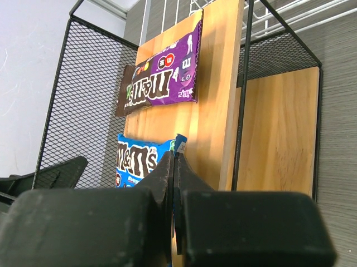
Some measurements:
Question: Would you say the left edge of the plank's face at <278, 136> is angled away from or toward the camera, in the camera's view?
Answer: away

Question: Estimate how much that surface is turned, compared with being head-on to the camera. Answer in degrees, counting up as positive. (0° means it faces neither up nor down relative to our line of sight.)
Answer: 11

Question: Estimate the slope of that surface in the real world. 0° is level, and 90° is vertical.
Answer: 1°

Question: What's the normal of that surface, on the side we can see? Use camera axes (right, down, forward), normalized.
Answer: (-0.74, -0.18, -0.64)

